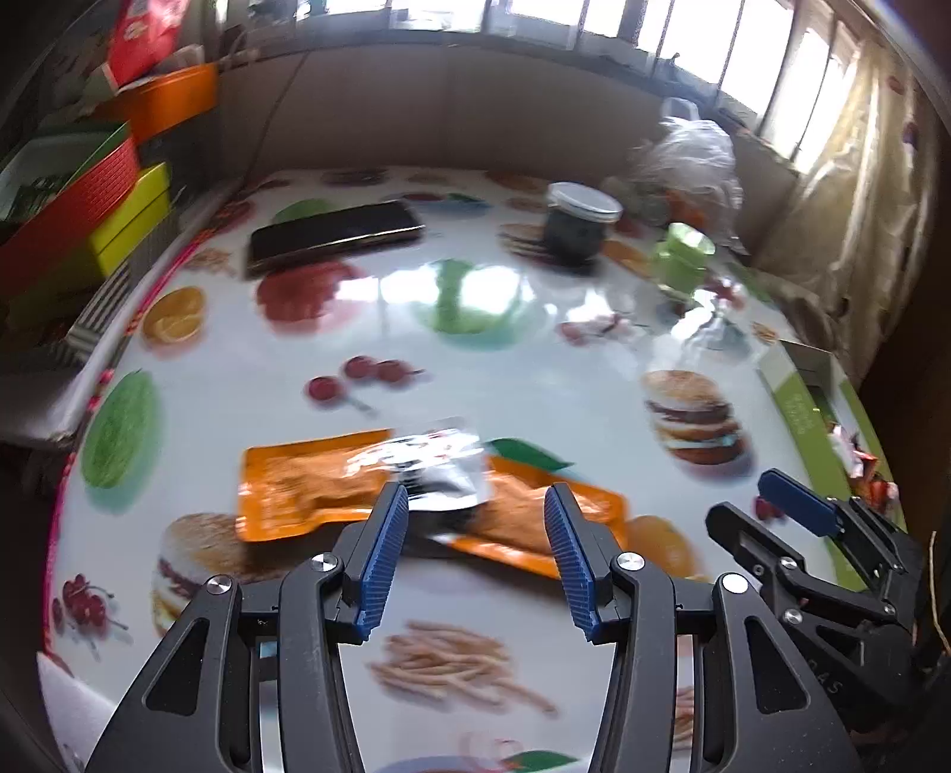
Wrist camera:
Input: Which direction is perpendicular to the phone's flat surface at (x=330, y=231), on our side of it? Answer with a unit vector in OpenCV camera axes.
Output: x=0.14, y=-0.60, z=-0.79
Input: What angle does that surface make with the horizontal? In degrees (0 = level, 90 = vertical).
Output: 1 deg
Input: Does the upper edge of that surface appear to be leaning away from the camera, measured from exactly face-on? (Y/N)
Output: Y
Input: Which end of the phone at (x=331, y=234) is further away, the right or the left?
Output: right
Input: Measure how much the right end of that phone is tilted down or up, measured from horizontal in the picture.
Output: up by 14 deg
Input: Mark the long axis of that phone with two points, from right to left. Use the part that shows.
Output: (x=422, y=215) and (x=243, y=260)
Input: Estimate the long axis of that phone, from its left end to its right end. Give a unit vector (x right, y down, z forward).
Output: x=0.87, y=-0.32, z=0.39
